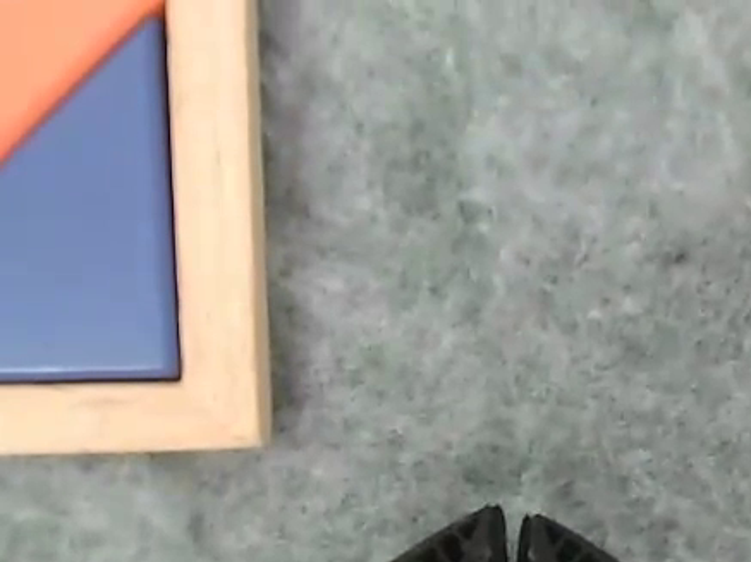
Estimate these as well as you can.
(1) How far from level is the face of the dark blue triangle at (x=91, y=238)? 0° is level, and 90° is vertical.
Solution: 1°.
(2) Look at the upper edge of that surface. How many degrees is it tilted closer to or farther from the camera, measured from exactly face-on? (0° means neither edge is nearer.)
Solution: 7° farther from the camera.
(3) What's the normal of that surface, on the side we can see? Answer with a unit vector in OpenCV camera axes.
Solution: [-0.05, -0.07, -1.00]
